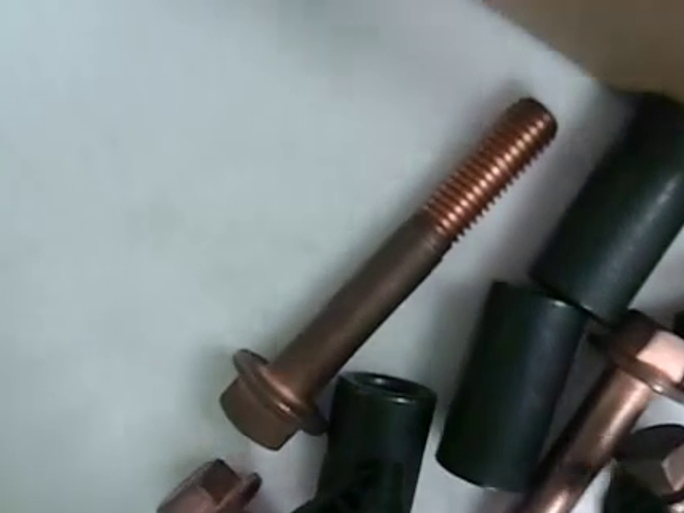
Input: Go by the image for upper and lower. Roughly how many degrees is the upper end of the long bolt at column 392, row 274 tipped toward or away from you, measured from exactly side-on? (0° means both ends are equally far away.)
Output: 3 degrees toward
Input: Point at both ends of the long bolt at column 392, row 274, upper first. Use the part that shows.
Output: column 547, row 108 and column 242, row 433
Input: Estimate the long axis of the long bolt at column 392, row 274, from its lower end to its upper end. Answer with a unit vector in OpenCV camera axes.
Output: [0.68, -0.73, -0.08]
